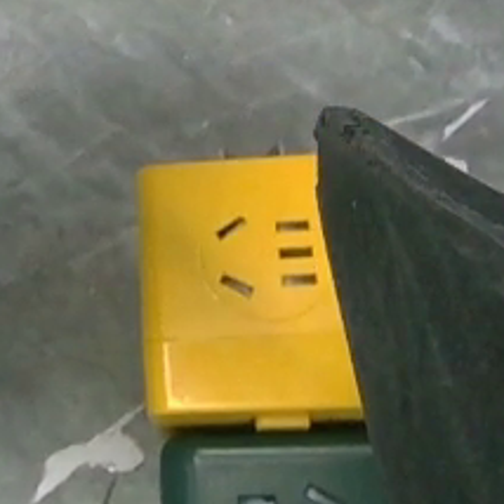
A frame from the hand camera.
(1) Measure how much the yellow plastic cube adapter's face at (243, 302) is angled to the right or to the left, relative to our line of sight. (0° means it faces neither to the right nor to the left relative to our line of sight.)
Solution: 1 degree left
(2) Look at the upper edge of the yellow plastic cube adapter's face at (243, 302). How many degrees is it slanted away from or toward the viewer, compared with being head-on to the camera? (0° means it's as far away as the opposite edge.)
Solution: 13 degrees away
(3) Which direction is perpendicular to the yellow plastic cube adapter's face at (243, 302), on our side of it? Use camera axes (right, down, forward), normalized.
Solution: (-0.01, -0.27, -0.96)
